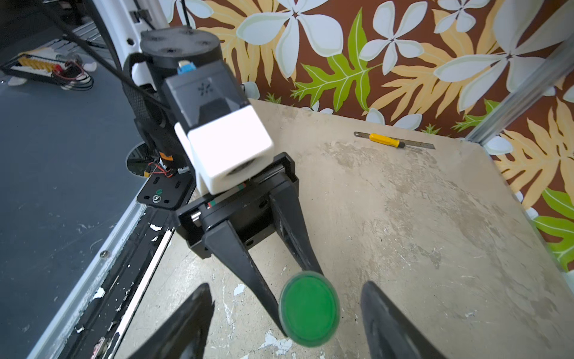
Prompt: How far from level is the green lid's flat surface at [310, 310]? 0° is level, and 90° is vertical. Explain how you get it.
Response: Normal (right, down, forward): x=0.00, y=-0.45, z=-0.89
Up: x=0.12, y=-0.60, z=-0.79
Result: 12°

